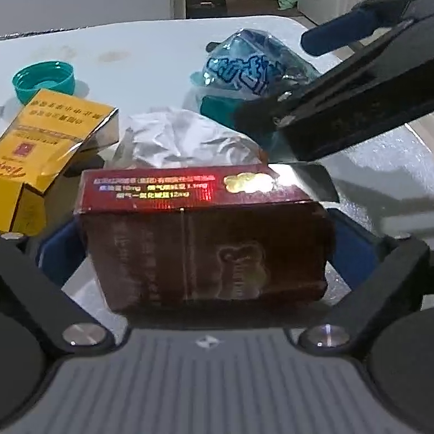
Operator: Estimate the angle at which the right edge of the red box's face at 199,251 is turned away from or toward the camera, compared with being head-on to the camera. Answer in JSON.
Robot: {"direction": "away", "degrees": 1}
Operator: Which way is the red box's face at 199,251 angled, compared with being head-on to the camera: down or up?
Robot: down
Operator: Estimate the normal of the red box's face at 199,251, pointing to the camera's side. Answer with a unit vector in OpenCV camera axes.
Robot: (0.06, 0.46, -0.89)
